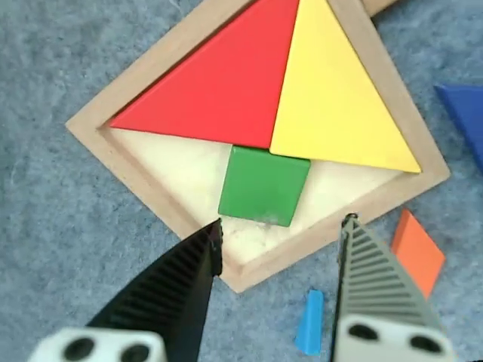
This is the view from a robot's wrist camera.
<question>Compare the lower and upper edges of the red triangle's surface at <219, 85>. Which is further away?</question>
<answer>The lower edge.</answer>
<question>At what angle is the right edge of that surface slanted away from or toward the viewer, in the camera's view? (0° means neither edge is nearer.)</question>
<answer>Toward the viewer by 4°.</answer>
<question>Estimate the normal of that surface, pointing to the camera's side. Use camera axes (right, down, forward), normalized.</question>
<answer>x=-0.02, y=0.46, z=-0.89</answer>
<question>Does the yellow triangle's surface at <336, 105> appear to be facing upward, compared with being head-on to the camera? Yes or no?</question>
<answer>No.</answer>
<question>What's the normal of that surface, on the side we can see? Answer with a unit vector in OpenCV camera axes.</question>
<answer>x=-0.01, y=0.45, z=-0.89</answer>
